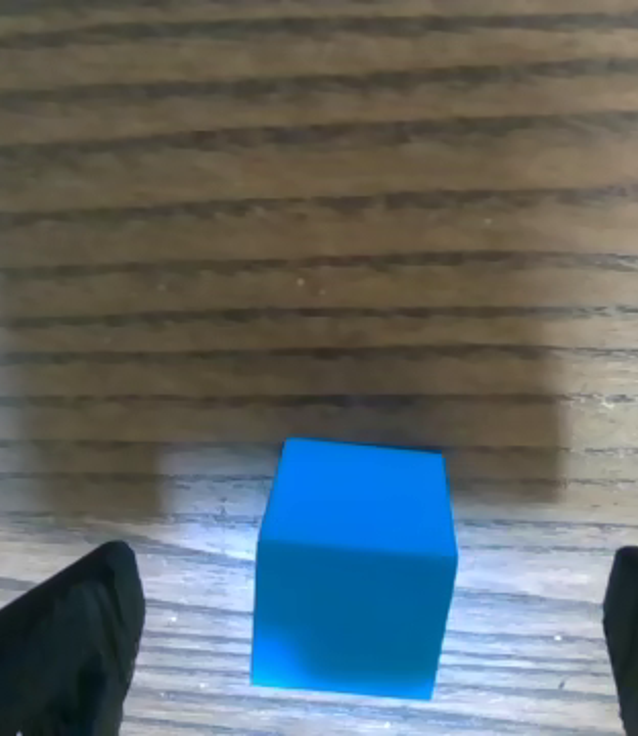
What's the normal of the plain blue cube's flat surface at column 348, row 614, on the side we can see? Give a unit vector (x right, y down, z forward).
(-0.07, 0.28, -0.96)
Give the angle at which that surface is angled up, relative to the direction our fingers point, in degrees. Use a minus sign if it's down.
11
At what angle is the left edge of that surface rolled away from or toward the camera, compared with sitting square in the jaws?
1° toward the camera
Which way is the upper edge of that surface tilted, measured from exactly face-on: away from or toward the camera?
toward the camera
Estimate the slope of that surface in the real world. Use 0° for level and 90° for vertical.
4°
